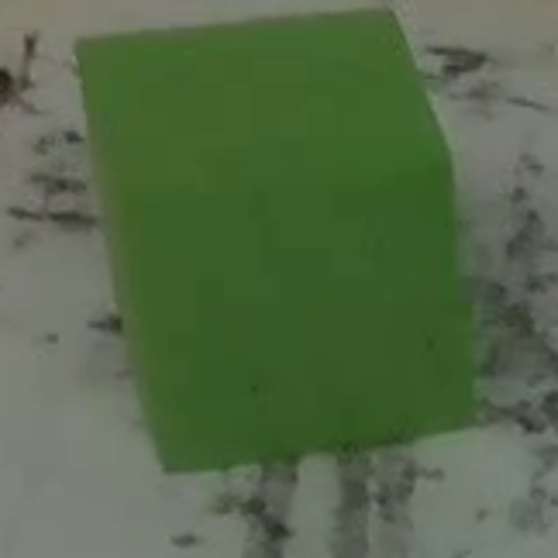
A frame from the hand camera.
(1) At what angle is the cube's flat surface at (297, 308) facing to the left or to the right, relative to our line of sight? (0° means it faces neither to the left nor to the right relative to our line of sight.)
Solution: 8 degrees to the right.
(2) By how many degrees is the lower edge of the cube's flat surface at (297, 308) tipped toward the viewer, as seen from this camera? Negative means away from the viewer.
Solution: -33
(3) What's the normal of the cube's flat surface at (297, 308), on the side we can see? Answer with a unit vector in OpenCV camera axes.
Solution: x=0.11, y=0.53, z=-0.84
